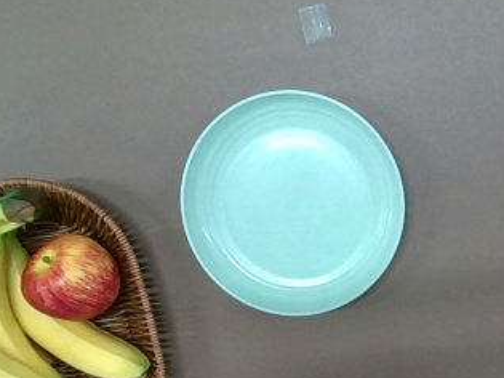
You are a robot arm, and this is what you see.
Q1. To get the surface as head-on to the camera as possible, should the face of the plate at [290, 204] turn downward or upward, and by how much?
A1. turn it up by 5 degrees

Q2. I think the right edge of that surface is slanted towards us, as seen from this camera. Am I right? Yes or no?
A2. yes

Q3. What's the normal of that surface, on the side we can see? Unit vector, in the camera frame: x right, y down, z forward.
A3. [-0.23, 0.07, -0.97]

